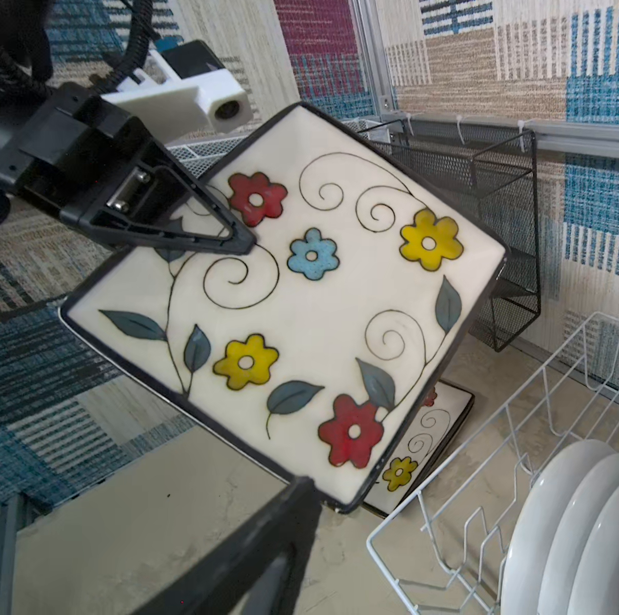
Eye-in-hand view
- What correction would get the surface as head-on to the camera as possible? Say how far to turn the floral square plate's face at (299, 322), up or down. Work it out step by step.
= Normal (right, down, forward): x=-0.15, y=-0.24, z=-0.96
Result: Turn it down by 12 deg.
